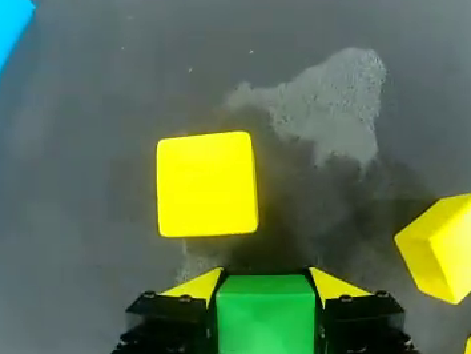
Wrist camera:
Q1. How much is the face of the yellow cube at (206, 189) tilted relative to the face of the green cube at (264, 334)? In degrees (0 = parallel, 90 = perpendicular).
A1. 6°

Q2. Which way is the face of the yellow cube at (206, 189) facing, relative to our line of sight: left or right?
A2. Left

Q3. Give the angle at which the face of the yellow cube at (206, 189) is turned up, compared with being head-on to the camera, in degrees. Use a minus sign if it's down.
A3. 4

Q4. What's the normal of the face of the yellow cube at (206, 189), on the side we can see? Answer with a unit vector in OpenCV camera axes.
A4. [-0.08, -0.11, -0.99]

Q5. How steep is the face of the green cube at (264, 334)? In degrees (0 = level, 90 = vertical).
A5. 4°

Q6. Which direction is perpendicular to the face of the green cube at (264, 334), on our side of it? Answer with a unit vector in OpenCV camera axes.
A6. [-0.12, -0.21, -0.97]

